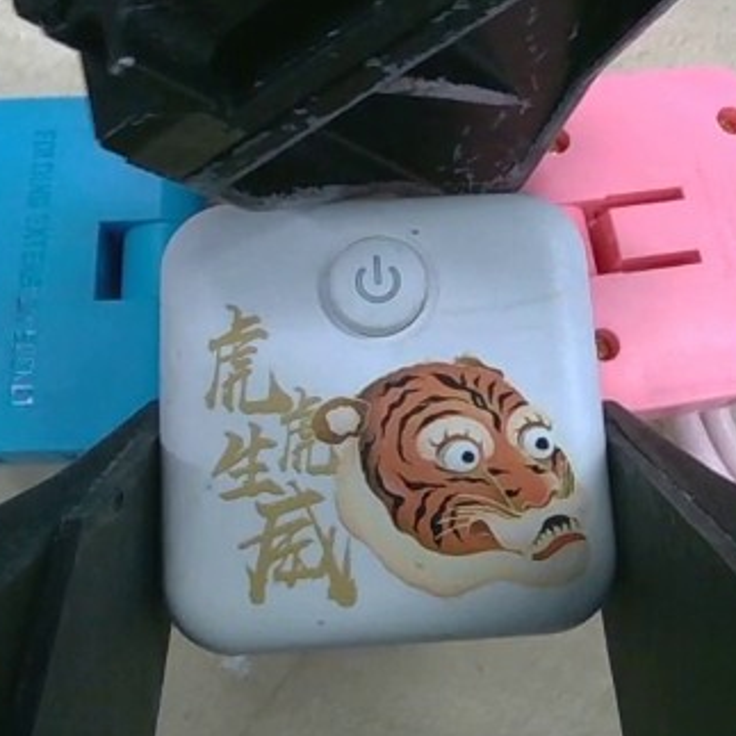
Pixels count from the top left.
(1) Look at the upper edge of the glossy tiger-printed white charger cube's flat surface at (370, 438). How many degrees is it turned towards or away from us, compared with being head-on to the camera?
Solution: 2 deg away from us
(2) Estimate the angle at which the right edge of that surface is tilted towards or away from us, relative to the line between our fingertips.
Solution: 3 deg away from us
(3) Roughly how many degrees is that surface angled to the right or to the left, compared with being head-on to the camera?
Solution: 1 deg to the right
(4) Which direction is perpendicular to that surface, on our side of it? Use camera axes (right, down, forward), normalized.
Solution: x=0.02, y=-0.10, z=-0.99
